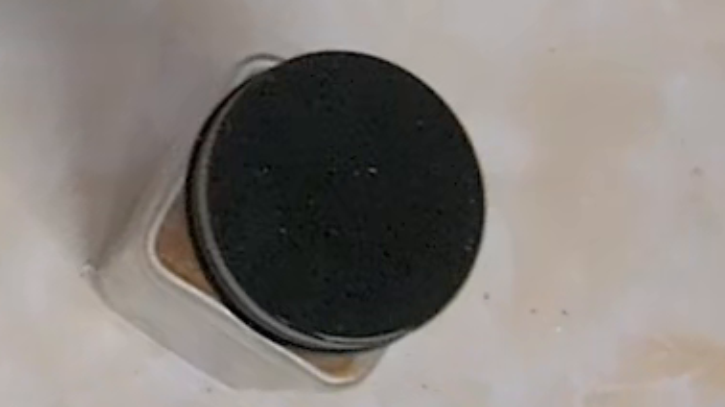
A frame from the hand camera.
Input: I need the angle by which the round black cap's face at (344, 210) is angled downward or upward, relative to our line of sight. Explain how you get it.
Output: Normal (right, down, forward): [0.30, -0.11, -0.95]
Result: up by 6°
